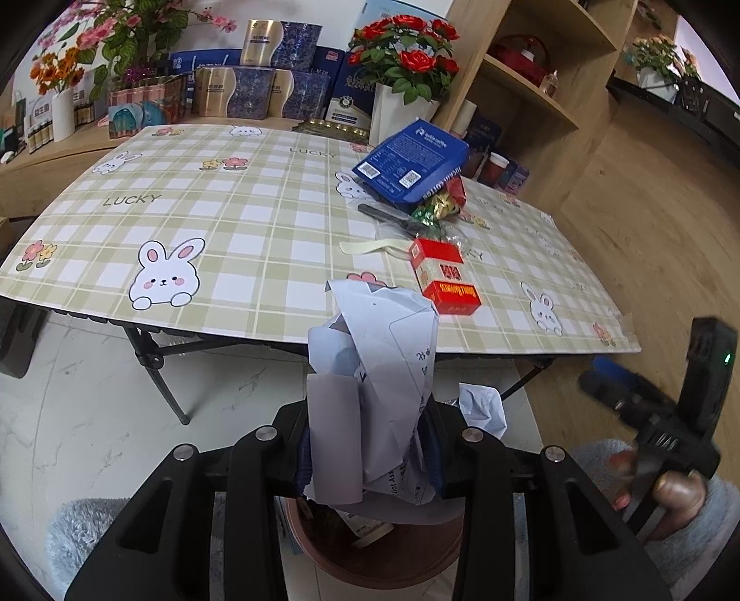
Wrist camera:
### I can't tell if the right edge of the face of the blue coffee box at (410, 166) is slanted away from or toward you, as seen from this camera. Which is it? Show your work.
Normal (right, down, forward): [-0.37, -0.24, -0.90]
Result: toward me

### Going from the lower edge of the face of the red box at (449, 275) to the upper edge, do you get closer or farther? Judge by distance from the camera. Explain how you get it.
Normal (right, down, forward): [0.35, -0.55, -0.76]
Result: farther

